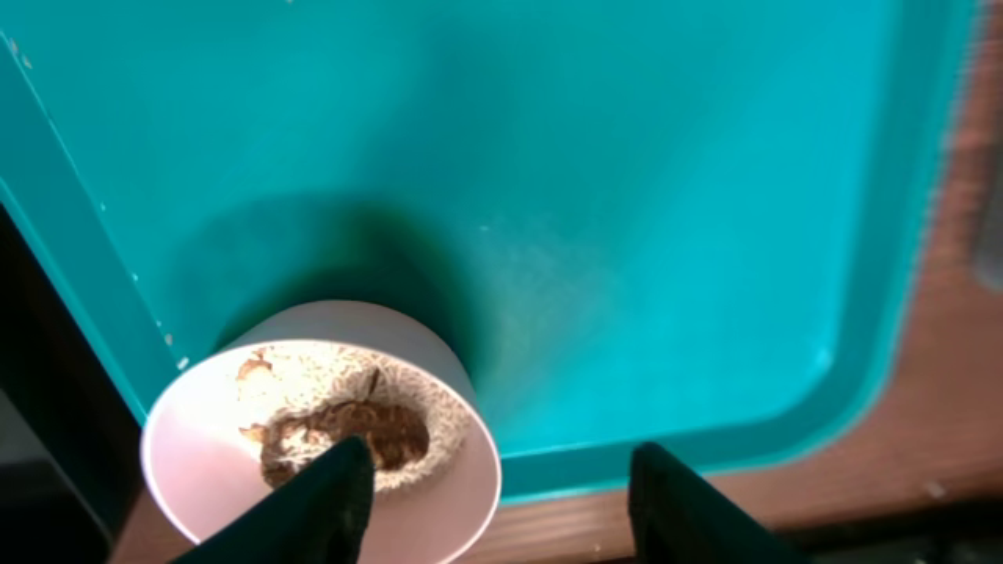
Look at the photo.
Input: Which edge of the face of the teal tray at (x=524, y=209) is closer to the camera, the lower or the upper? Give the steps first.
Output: Normal (right, down, forward): x=0.04, y=0.46, z=-0.88
Result: Upper
